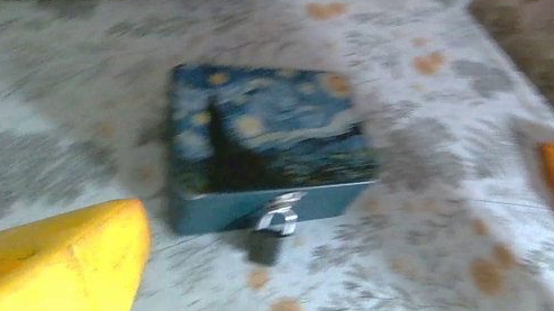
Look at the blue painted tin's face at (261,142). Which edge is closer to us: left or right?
Left.
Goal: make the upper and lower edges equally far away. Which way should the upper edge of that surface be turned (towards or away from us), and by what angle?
Turn it 34 degrees towards us.
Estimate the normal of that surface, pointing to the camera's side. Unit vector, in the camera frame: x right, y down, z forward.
[0.29, -0.51, -0.81]
